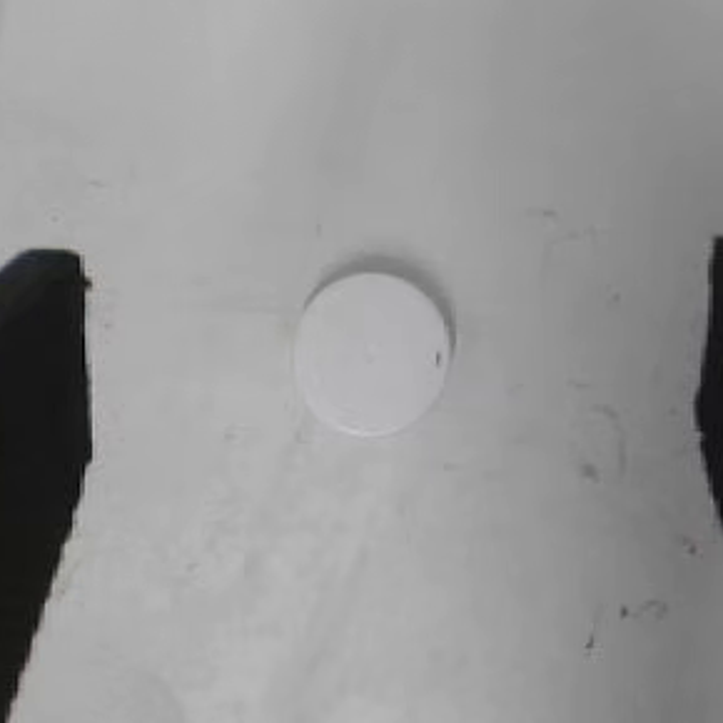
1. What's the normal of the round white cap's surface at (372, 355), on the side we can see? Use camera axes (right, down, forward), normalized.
(-0.06, 0.07, -1.00)
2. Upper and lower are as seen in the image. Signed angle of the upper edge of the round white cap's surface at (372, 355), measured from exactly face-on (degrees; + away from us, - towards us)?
-4
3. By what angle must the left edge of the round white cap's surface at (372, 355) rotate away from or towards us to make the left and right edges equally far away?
Turn it 3 deg towards us.
